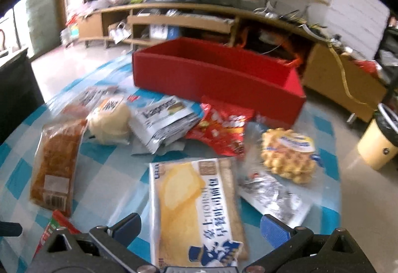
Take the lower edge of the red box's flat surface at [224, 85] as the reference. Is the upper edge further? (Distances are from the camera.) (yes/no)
no
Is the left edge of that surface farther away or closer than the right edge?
farther away
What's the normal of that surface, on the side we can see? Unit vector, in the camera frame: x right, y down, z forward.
(-0.36, 0.57, -0.74)
